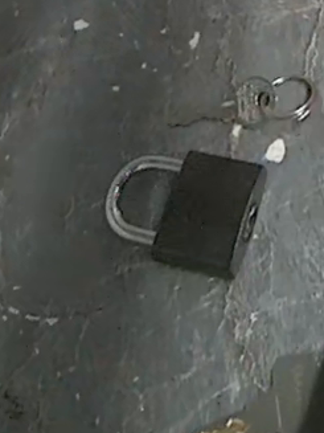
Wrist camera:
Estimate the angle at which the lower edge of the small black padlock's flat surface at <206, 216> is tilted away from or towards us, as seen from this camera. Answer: 22° towards us
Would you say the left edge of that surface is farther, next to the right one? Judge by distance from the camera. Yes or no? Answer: yes
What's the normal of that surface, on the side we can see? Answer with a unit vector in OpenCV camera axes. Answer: (-0.30, -0.36, -0.88)
